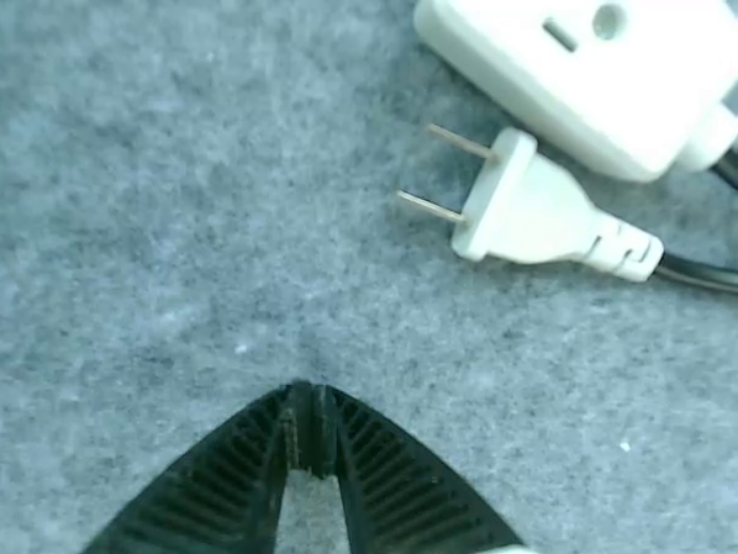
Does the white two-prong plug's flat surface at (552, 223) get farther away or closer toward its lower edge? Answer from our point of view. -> farther away
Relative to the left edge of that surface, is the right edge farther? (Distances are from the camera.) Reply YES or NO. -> YES
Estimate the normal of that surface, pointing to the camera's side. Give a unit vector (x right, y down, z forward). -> x=0.22, y=0.30, z=-0.93
